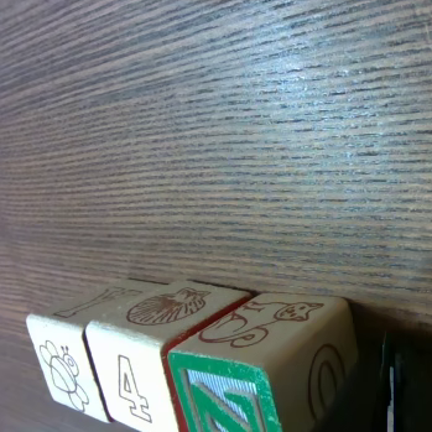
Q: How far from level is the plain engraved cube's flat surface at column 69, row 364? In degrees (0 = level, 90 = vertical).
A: 1 degree.
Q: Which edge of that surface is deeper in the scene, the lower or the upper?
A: Lower.
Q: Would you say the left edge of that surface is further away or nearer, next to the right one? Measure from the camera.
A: Further away.
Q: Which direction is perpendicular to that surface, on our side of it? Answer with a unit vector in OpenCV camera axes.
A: x=-0.74, y=0.26, z=-0.61
